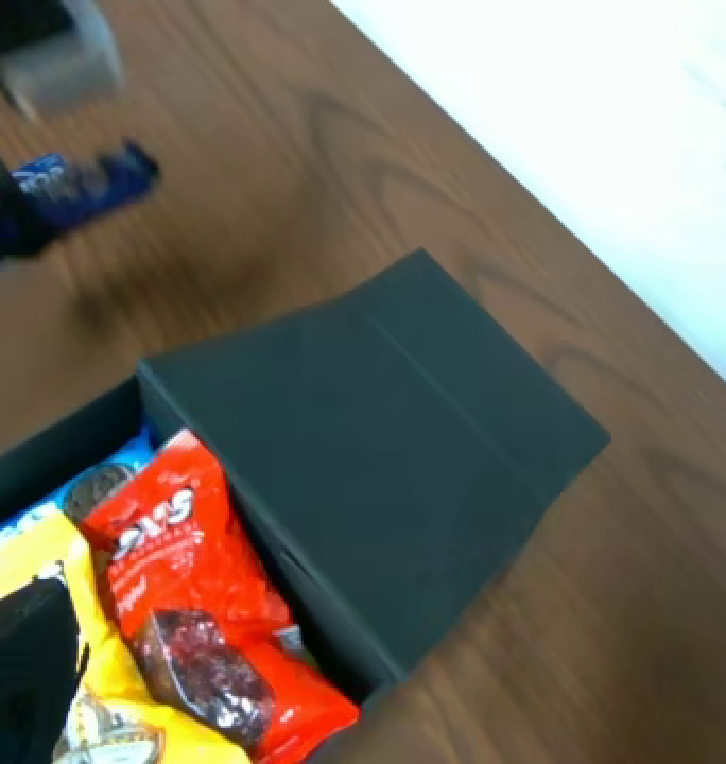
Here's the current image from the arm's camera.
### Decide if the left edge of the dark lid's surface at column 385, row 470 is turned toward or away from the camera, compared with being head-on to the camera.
toward the camera

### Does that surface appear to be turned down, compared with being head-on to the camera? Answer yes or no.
no

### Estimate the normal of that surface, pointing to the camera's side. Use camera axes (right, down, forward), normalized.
[0.49, -0.63, -0.60]

